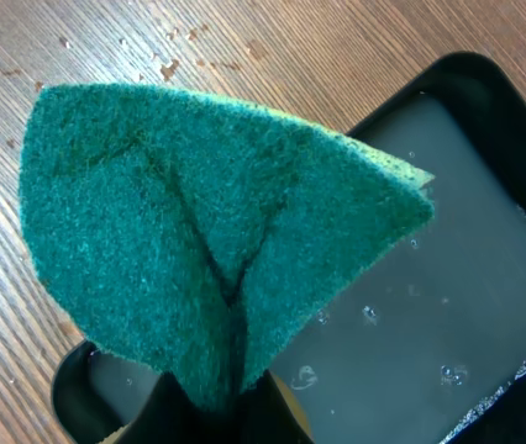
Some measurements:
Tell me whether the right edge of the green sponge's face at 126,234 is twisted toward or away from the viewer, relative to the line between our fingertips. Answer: Toward the viewer.
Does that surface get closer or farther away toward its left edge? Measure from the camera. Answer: Farther away.
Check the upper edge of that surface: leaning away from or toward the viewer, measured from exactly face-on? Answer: Toward the viewer.
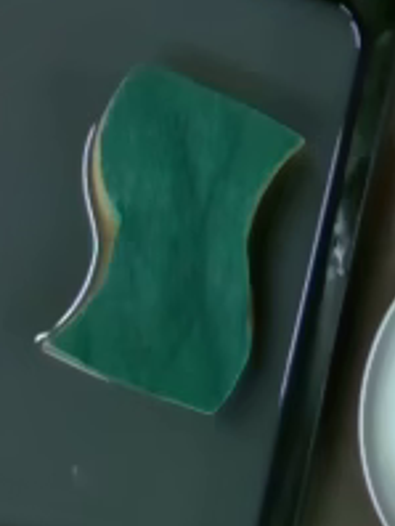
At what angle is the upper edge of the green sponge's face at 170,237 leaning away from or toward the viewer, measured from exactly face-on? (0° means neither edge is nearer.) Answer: Away from the viewer by 6°.
